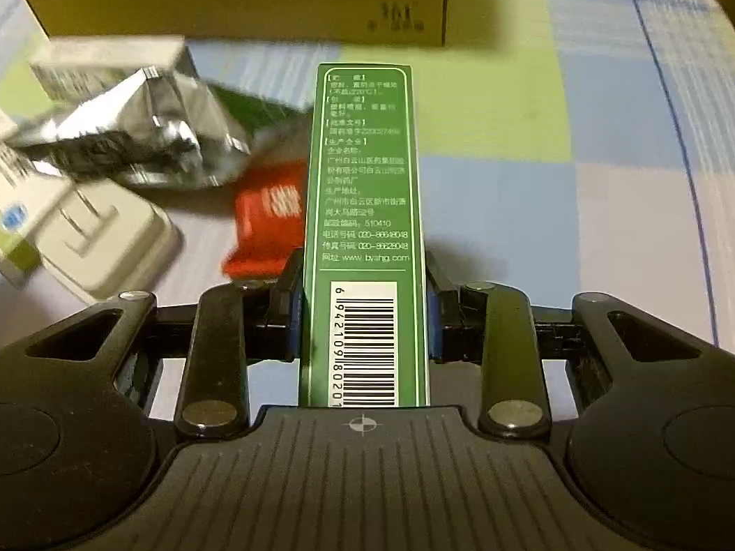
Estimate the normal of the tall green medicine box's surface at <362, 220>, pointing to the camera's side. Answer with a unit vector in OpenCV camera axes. x=-0.01, y=-0.33, z=-0.94
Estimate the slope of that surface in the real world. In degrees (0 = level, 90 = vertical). 5 deg
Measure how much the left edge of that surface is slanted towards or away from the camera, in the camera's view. 1 deg away
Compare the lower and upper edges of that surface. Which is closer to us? lower
